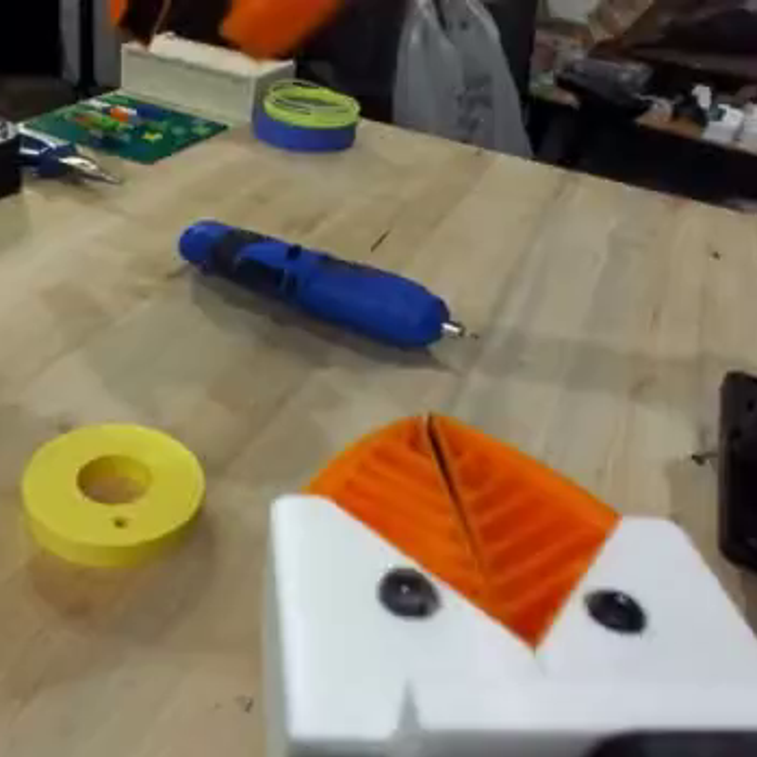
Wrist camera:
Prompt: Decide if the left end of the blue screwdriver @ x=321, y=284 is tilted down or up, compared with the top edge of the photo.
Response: up

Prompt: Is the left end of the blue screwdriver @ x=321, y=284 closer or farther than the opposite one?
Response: farther

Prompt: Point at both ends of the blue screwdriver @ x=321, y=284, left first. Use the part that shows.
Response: x=181, y=235 and x=463, y=335

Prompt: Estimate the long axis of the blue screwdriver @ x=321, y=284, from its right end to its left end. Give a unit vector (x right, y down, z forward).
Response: (-0.89, -0.36, 0.26)

